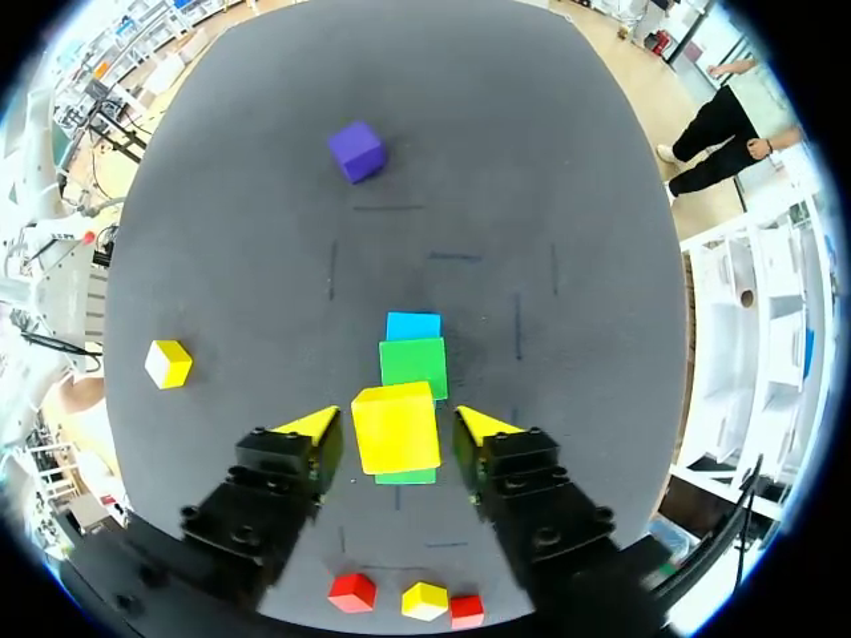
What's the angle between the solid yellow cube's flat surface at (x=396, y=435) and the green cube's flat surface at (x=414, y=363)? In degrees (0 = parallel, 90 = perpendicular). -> 1 degree
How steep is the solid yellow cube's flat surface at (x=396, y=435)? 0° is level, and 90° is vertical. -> 1 degree
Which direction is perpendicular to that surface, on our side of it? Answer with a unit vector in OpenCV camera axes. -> (0.04, -0.04, -1.00)
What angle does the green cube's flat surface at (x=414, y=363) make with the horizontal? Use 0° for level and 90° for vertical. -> 1 degree
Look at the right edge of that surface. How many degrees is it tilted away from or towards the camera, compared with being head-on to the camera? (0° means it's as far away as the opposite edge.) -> away by 1 degree
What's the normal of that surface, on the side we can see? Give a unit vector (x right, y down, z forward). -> (0.05, -0.05, -1.00)
